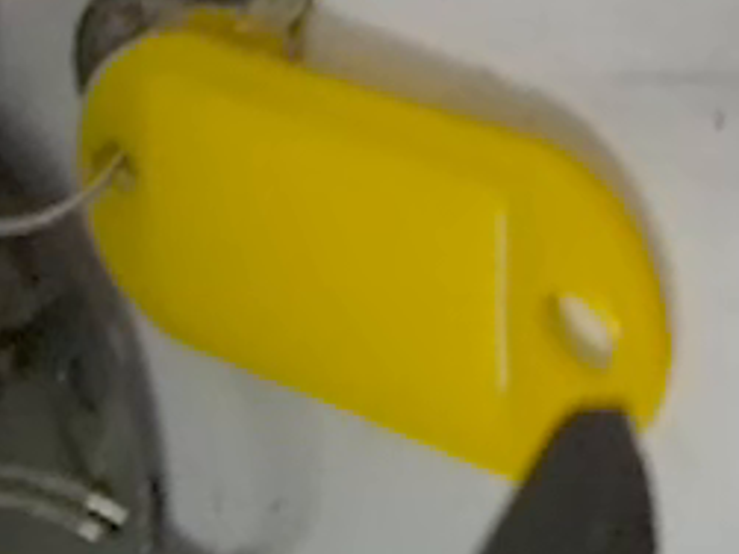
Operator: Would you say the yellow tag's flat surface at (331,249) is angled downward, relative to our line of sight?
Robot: yep
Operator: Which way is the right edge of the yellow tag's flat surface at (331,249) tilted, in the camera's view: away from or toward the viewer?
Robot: toward
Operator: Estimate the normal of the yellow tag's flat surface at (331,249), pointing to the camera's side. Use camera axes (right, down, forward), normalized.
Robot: x=-0.67, y=0.41, z=-0.62
